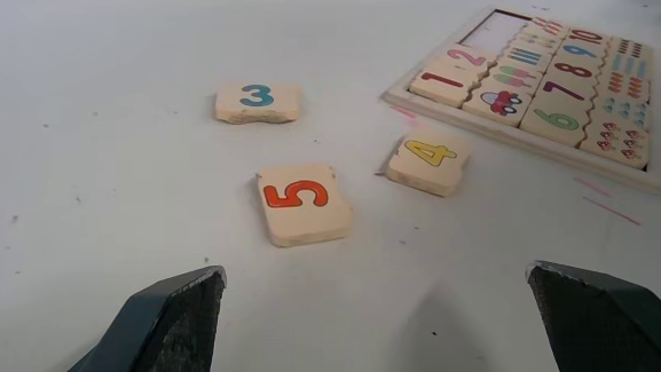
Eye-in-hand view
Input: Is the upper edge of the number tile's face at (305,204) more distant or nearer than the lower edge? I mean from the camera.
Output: more distant
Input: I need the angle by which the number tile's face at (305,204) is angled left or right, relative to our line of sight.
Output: 8 degrees right
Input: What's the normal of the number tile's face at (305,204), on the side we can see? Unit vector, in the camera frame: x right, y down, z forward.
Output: x=0.13, y=-0.78, z=-0.61
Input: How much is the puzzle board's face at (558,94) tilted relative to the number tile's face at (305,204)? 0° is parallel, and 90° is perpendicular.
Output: 2 degrees
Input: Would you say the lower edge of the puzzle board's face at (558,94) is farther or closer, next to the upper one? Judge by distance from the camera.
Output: closer
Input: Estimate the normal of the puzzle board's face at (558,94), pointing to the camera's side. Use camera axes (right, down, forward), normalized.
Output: x=0.09, y=-0.78, z=-0.62
